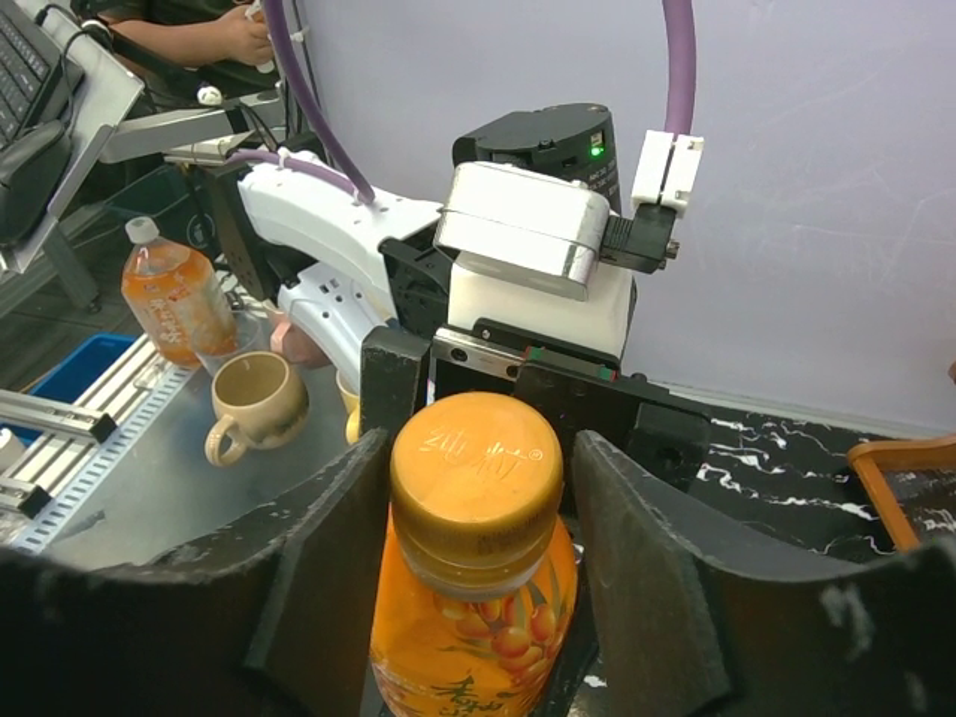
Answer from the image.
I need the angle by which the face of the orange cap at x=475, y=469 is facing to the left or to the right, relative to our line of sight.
2° left

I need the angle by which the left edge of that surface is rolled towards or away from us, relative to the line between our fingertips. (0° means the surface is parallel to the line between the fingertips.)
0°

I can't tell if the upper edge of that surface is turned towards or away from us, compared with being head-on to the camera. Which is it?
away

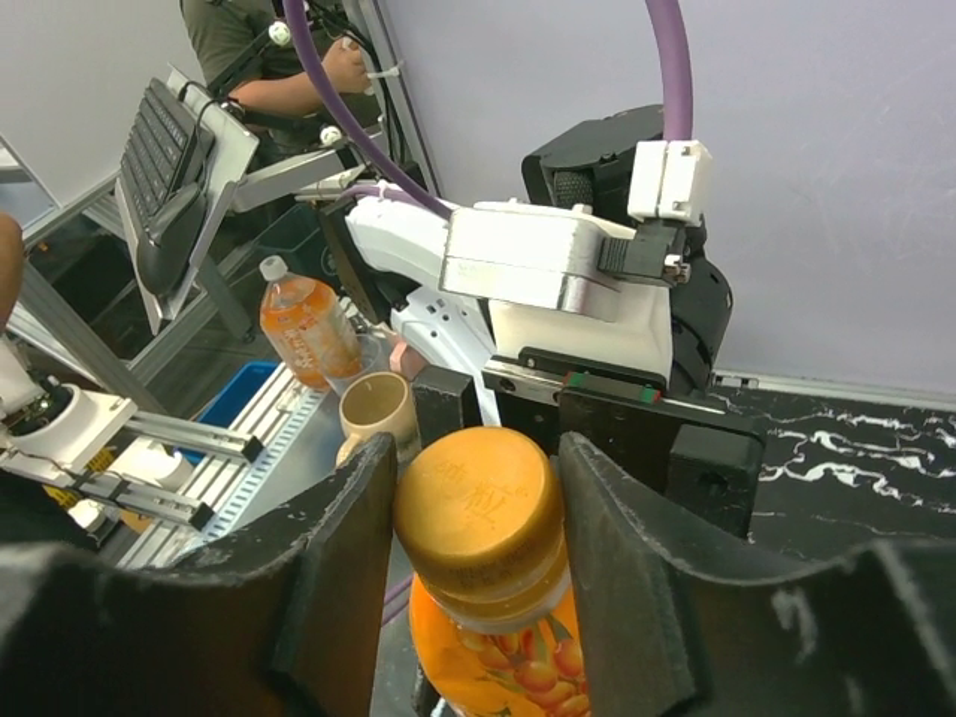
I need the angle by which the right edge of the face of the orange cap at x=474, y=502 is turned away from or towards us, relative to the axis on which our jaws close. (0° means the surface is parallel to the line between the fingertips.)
11° towards

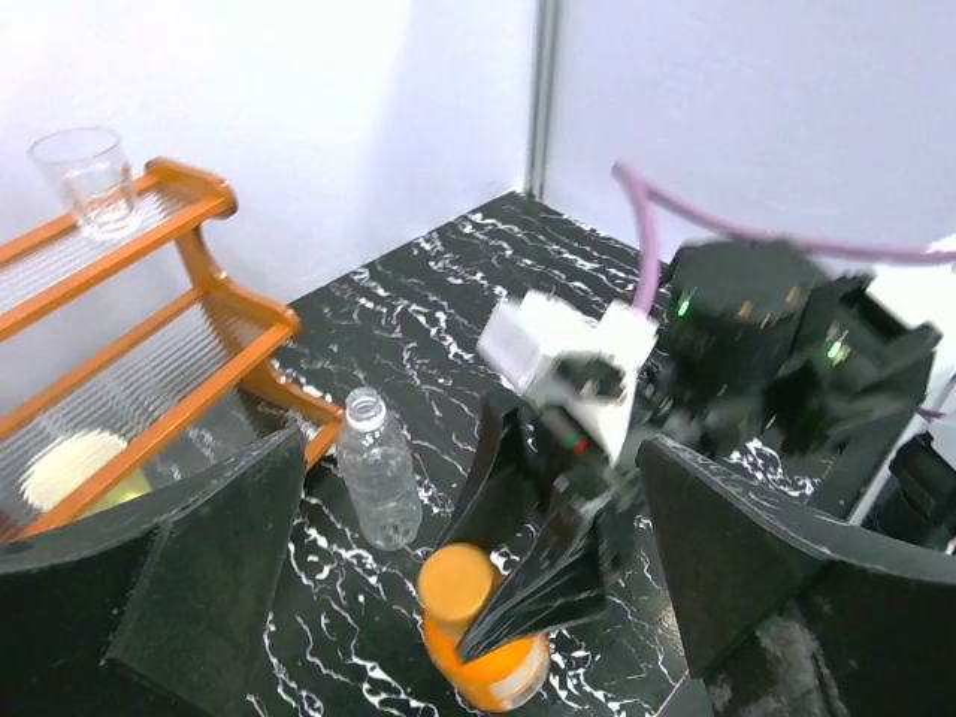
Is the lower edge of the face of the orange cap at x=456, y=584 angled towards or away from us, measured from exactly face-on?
towards

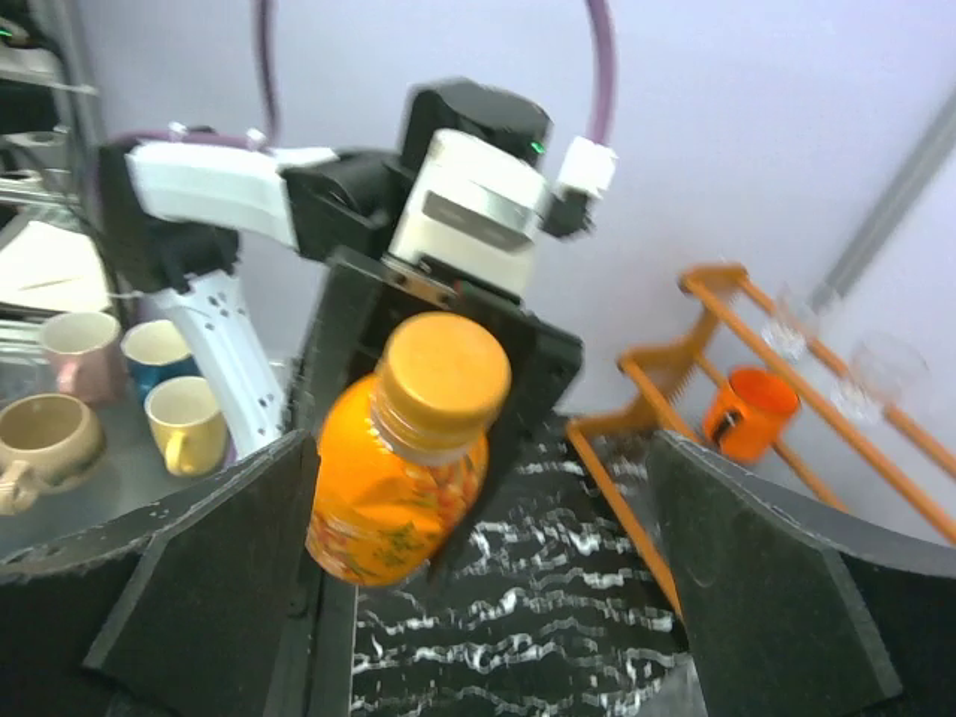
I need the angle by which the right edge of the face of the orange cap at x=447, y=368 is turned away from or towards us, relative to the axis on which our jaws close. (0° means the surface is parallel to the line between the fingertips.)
17° away

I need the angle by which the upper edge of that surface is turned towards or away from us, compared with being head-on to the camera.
37° away

